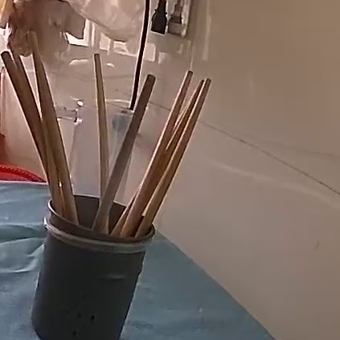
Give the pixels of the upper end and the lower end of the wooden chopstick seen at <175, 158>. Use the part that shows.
<207, 78> and <139, 239>

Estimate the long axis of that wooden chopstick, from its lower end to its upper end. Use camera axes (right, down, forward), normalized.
(0.42, -0.87, 0.24)

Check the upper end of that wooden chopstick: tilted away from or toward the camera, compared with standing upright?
away

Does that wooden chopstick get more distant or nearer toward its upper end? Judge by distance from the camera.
more distant

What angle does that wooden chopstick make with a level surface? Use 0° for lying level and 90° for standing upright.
63°

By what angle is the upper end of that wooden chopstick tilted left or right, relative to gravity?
right by 11°

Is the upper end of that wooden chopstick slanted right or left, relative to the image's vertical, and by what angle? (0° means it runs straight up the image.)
right by 23°

